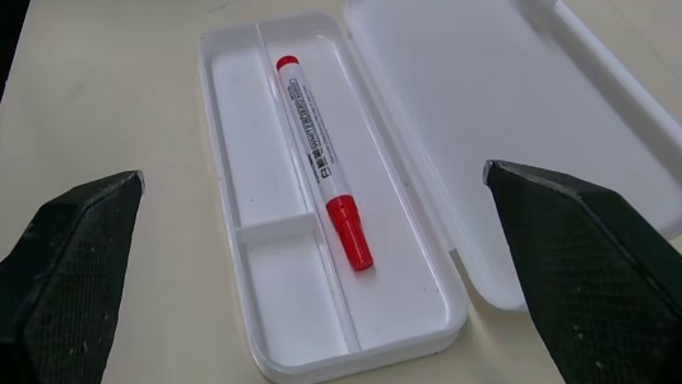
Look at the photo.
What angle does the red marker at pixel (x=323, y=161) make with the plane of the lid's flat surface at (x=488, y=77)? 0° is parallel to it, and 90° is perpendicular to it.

3°

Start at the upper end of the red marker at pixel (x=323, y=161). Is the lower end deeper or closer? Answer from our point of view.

Closer

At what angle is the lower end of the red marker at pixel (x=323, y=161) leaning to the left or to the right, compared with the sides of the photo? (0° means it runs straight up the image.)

20° to the right

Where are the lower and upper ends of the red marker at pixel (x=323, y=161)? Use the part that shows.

(x=364, y=269) and (x=284, y=56)

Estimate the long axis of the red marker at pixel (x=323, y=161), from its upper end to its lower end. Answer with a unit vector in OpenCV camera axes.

(0.31, 0.84, -0.45)

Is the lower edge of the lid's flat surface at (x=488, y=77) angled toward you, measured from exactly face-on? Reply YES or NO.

YES

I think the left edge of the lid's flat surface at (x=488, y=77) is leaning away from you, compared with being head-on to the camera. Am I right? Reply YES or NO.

YES

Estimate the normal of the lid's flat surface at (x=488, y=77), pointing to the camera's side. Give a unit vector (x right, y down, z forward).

(-0.79, -0.09, -0.61)

